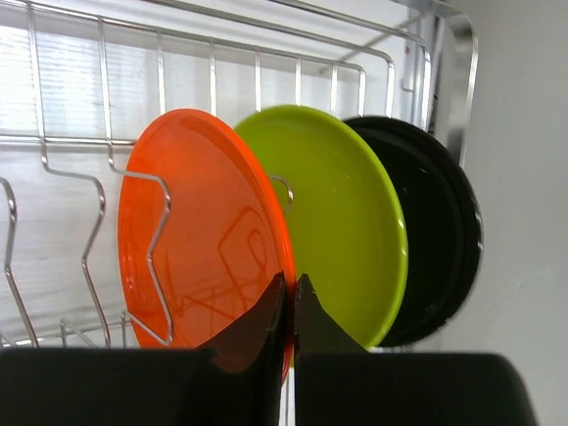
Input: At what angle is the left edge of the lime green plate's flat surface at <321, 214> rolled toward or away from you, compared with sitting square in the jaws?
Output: 32° away from me
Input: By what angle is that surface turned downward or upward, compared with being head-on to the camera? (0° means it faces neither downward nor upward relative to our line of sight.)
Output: 7° downward
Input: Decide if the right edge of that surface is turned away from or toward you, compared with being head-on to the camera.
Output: toward me
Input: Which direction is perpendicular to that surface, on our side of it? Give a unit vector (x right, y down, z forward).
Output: (-0.58, 0.10, -0.81)
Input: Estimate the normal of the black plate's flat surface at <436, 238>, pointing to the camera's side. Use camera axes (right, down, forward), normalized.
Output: (-0.71, 0.09, -0.70)
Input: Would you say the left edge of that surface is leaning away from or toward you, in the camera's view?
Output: away from me
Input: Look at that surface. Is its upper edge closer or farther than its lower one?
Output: closer
